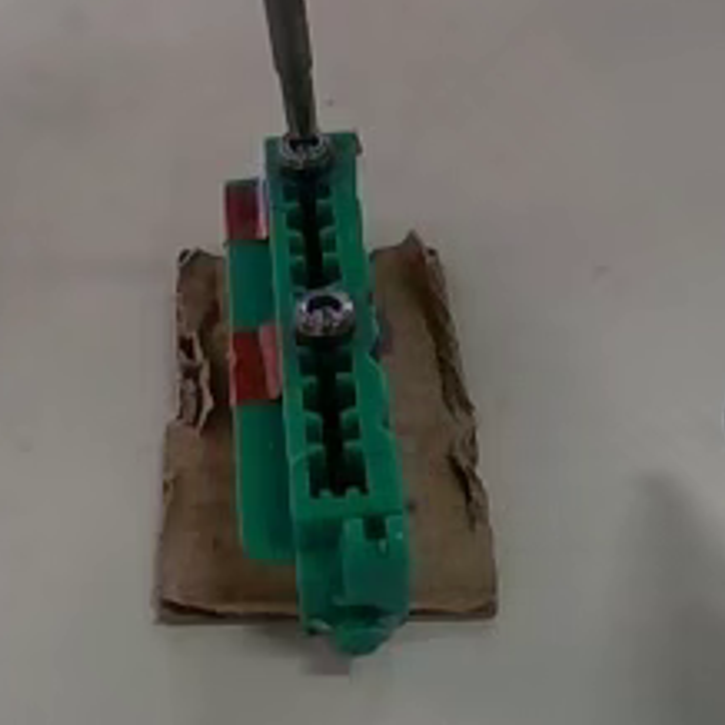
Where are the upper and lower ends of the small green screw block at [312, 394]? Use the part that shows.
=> [275, 137] and [349, 655]
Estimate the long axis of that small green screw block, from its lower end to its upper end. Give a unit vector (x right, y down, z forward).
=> [-0.14, -0.78, 0.61]
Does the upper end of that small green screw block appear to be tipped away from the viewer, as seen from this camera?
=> yes
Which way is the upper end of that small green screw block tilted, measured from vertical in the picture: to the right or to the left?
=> left
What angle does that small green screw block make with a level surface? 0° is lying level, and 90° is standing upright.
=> 2°
